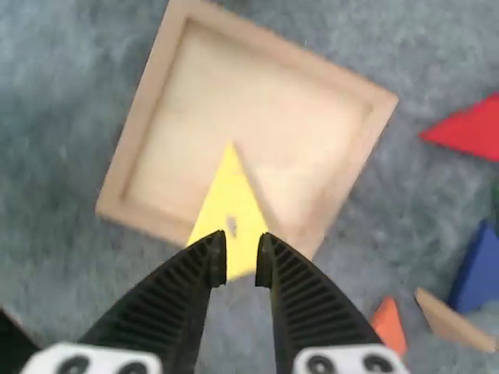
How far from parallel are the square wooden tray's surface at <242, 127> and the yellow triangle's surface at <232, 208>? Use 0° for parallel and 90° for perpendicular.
5°
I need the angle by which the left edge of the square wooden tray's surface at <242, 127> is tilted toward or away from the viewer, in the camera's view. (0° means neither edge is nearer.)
toward by 2°
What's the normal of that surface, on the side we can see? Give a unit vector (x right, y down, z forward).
[0.05, 0.27, -0.96]
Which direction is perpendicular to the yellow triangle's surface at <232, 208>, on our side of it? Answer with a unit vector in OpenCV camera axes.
[0.01, 0.19, -0.98]
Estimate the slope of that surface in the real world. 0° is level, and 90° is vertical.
4°
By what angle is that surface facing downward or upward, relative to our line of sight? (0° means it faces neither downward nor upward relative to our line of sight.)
down by 15°
